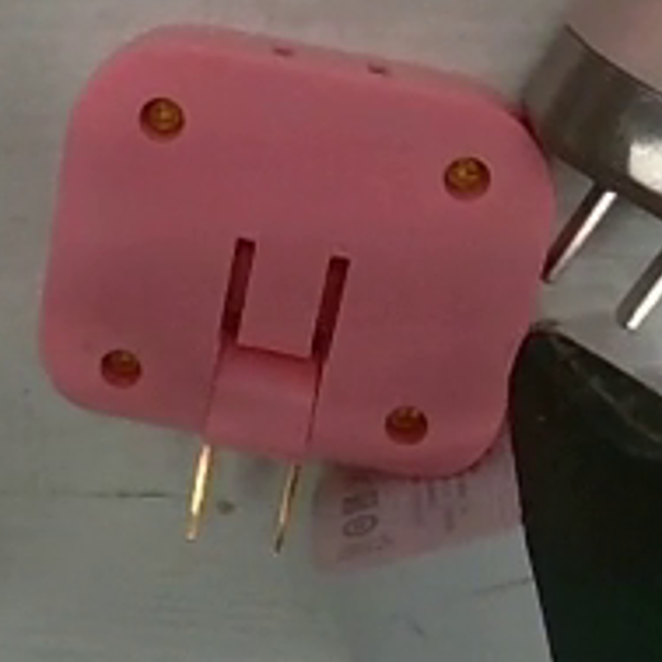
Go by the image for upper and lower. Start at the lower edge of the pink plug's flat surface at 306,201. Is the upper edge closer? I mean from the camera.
Yes
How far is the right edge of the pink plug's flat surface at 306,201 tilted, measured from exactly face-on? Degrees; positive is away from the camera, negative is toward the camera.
-2
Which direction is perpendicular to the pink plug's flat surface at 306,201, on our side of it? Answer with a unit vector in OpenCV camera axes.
(-0.02, 0.37, -0.93)
